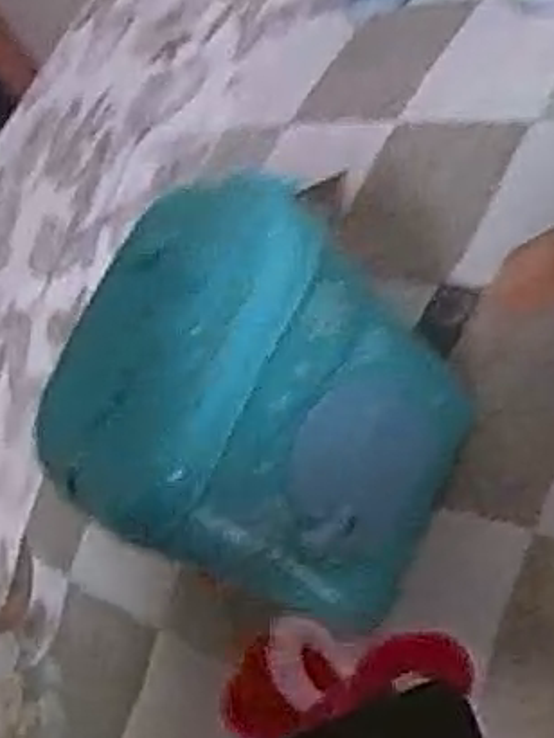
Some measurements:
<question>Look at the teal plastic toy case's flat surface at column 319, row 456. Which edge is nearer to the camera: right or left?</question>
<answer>the left edge</answer>
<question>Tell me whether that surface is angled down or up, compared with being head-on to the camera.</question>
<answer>down</answer>
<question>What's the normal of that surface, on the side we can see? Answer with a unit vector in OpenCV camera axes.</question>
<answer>x=0.59, y=0.25, z=-0.77</answer>
